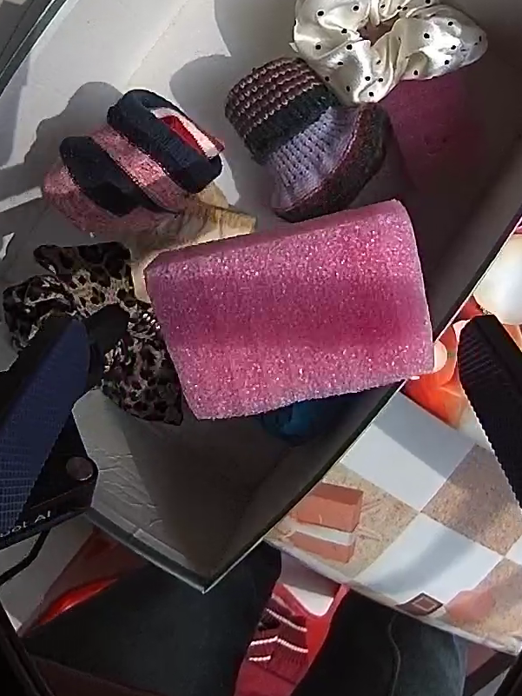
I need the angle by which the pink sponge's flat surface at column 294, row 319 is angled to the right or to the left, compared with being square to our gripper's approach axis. Left by 6 deg.
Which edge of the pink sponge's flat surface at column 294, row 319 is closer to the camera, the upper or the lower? Upper.
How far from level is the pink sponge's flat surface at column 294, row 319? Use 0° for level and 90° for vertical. 9 deg.
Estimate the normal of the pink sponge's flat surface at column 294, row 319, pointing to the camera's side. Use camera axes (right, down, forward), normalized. (-0.12, 0.36, -0.93)
